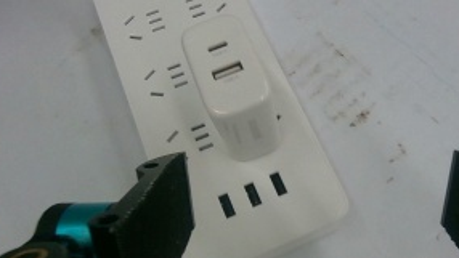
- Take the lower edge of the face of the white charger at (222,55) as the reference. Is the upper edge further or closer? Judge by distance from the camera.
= further
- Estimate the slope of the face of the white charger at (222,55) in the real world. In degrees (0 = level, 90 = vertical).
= 4 degrees
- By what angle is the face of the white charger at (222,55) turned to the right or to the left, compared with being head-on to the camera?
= 14 degrees to the left
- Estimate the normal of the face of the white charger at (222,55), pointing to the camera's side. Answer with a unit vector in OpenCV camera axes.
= (-0.19, -0.40, -0.90)
